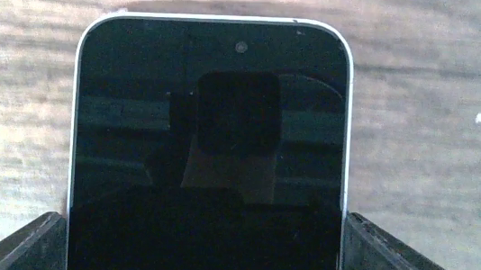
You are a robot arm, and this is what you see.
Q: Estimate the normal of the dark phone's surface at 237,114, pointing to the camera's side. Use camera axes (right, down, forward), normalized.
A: [0.09, 0.08, -0.99]
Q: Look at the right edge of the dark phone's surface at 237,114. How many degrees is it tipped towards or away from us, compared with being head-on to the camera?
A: Away by 4°
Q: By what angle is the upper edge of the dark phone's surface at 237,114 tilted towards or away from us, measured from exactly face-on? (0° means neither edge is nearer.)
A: Towards by 1°
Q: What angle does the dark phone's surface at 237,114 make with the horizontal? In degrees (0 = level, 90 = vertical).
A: 3°
